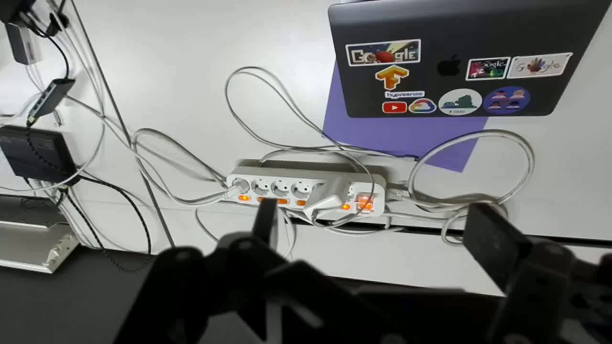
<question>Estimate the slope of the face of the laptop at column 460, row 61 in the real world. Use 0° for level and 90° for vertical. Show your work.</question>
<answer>Normal (right, down, forward): (-0.18, 0.84, -0.51)
Up: (-0.25, 0.52, -0.82)
Result: 26°</answer>
